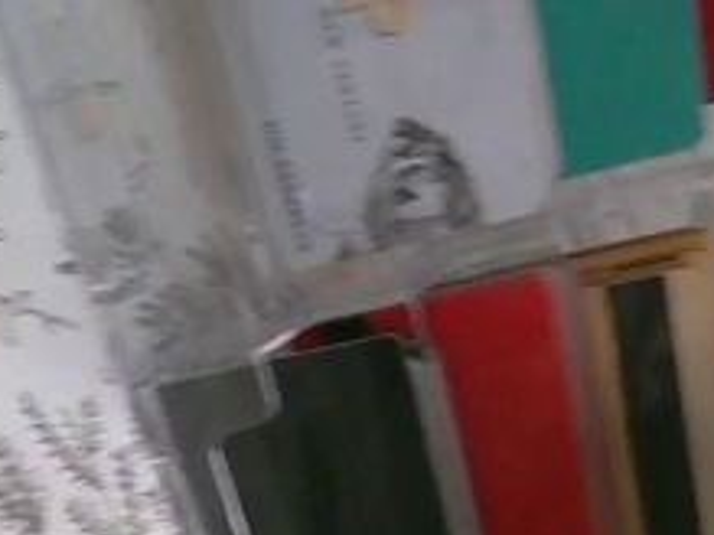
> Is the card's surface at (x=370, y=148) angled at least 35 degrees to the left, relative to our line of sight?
nope
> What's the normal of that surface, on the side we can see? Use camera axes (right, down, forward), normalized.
[-0.25, 0.21, -0.95]
